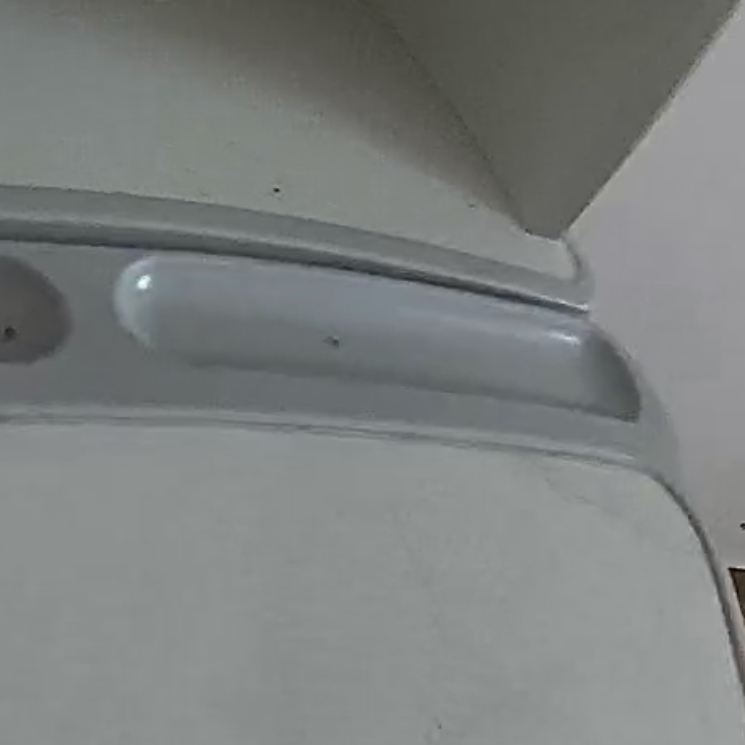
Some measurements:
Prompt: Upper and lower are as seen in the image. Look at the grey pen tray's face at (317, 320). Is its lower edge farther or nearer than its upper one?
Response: nearer

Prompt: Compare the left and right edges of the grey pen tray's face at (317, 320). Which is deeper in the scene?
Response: the right edge

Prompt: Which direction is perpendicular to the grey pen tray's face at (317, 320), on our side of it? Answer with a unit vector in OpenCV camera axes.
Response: x=0.54, y=-0.54, z=-0.65

